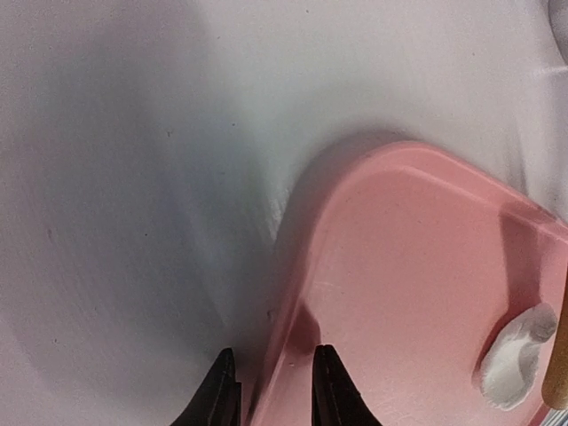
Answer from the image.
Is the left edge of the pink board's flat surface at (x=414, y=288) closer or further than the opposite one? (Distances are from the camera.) Closer
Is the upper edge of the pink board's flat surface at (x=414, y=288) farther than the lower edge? No
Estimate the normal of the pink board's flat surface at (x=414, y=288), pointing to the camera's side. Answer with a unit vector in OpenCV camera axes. x=0.22, y=0.14, z=-0.96
